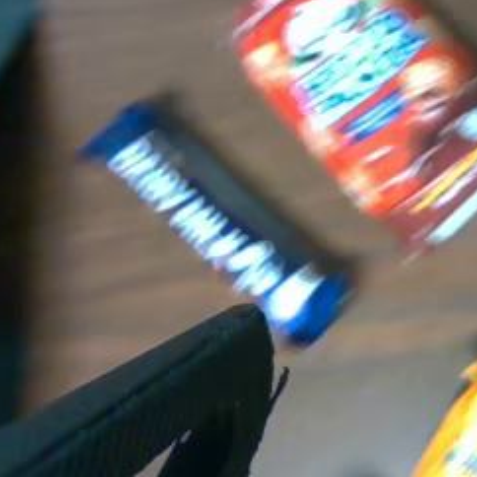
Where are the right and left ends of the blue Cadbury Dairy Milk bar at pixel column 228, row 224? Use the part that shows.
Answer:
column 331, row 322 and column 114, row 116
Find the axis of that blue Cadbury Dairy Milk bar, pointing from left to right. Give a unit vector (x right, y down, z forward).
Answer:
x=0.63, y=0.66, z=-0.41
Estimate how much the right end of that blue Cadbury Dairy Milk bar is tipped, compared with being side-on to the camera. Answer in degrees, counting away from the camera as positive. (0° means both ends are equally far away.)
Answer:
-26
